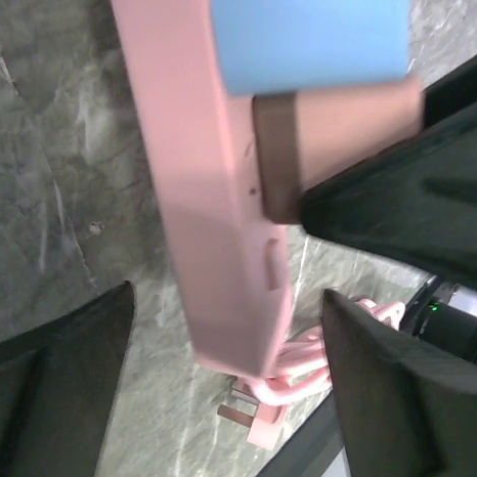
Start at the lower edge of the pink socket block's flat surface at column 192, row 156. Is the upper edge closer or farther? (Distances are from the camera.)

closer

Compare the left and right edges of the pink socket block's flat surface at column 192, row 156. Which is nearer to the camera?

right

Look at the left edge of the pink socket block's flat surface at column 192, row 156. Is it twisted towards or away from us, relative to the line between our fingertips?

away

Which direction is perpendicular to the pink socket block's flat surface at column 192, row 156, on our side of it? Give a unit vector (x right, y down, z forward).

x=-0.33, y=0.45, z=-0.83

